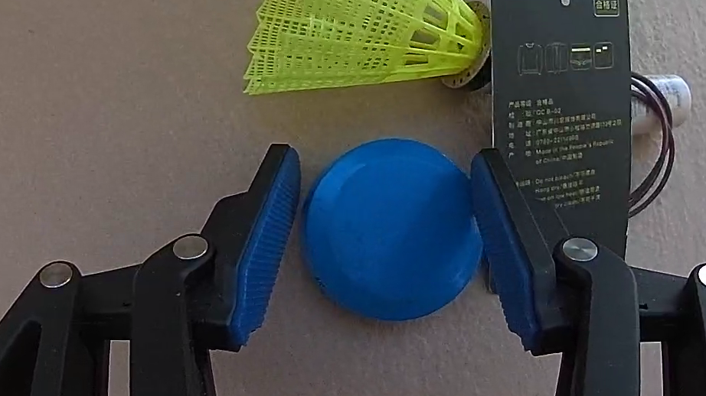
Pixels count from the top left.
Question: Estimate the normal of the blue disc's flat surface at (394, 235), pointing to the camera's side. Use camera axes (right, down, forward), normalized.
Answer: x=0.08, y=-0.07, z=-0.99

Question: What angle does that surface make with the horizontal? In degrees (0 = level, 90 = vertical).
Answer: 3°

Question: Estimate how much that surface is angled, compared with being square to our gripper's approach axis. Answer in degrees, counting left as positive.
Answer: -10

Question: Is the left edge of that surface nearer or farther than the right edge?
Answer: Nearer

